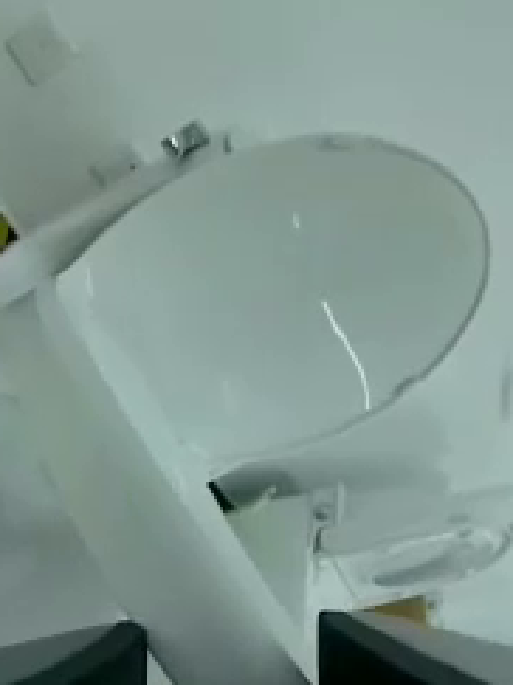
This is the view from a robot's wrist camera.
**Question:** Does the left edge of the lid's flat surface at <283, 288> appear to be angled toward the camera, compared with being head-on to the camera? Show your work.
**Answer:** Normal (right, down, forward): x=0.11, y=0.46, z=-0.88
Result: Yes.

